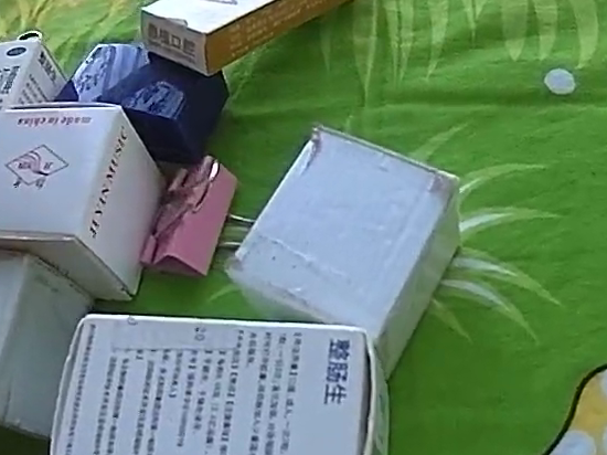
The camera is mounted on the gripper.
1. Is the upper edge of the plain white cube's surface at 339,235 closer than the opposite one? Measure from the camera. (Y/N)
N
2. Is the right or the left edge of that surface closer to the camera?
the right edge
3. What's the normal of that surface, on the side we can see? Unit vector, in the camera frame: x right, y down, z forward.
x=-0.19, y=-0.45, z=-0.87
